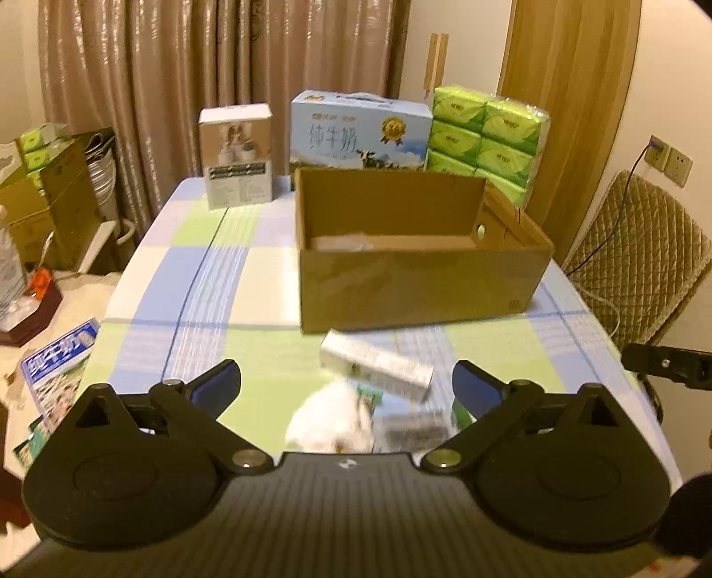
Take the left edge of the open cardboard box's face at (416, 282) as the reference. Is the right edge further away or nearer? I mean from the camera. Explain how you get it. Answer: Normal (right, down, forward): x=0.17, y=0.69, z=-0.70
Result: further away
